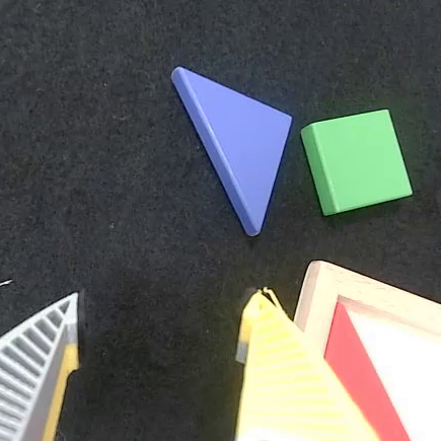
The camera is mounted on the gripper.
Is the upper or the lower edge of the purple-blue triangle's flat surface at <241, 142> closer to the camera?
lower
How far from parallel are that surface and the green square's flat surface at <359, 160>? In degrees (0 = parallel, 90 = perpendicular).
3°
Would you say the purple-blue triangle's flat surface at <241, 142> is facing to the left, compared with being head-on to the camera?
no
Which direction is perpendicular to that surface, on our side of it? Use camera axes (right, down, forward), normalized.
[0.42, -0.18, -0.89]
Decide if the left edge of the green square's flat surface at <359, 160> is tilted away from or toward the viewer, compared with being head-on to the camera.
toward
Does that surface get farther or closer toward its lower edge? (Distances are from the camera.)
closer
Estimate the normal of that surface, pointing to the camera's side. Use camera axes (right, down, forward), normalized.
[0.39, -0.13, -0.91]
